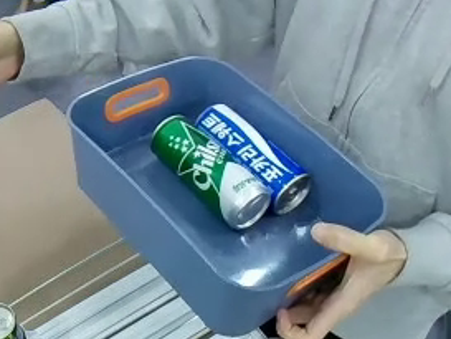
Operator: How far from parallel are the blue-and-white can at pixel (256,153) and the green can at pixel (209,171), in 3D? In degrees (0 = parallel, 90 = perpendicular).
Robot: 4 degrees
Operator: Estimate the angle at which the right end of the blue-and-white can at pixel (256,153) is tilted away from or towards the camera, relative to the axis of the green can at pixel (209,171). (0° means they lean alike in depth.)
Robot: 2 degrees away
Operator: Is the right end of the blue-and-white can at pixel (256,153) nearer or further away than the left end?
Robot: nearer
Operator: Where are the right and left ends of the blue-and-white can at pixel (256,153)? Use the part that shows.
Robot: (303,201) and (208,107)
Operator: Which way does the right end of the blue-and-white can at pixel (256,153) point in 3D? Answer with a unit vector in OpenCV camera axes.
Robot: [0.61, 0.64, -0.46]
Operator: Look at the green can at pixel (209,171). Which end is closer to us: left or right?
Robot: right
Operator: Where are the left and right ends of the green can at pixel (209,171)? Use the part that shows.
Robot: (158,126) and (259,217)
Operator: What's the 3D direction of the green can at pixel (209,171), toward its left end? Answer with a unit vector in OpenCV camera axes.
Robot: [-0.64, -0.59, 0.49]
